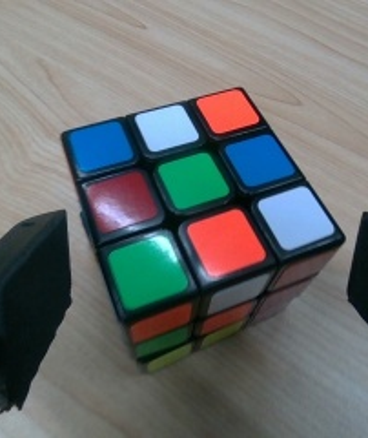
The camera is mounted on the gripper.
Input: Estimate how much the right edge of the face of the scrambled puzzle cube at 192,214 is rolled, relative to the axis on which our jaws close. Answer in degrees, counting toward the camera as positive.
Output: -2
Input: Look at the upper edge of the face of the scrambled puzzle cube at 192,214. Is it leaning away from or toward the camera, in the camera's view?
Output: Away from the camera.
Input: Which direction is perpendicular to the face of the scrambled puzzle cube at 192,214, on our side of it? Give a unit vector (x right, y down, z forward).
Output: x=0.07, y=-0.51, z=-0.86
